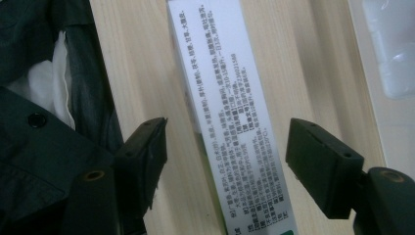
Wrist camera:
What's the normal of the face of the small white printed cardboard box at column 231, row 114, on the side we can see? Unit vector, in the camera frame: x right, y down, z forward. [0.10, 0.00, -1.00]
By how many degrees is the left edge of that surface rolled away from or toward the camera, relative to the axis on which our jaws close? 5° toward.
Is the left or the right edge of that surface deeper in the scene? Right.
